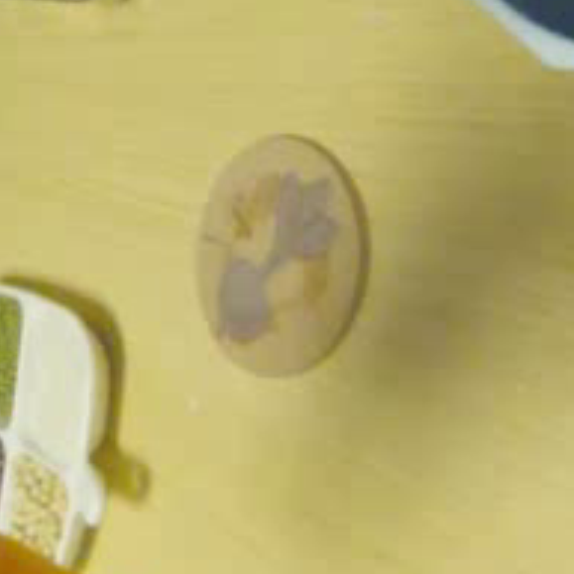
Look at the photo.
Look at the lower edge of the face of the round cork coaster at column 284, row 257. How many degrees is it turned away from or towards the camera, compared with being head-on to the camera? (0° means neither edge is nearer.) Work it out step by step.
Normal (right, down, forward): [-0.75, 0.01, -0.66]
Result: 0 degrees
